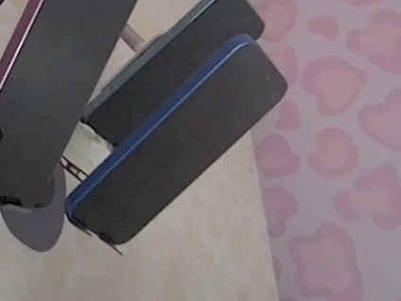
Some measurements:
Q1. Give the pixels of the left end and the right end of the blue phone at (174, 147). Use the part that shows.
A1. (80, 234) and (270, 56)

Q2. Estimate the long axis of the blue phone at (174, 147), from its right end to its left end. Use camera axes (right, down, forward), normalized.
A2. [-0.74, 0.68, 0.04]

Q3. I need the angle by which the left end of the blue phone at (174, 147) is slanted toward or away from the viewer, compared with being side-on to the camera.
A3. 4° away

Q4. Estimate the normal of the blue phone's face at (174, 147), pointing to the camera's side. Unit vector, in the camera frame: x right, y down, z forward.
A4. [0.55, 0.64, -0.54]

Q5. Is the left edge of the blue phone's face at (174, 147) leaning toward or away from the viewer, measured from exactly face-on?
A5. toward

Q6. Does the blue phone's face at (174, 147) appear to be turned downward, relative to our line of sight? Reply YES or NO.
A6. YES

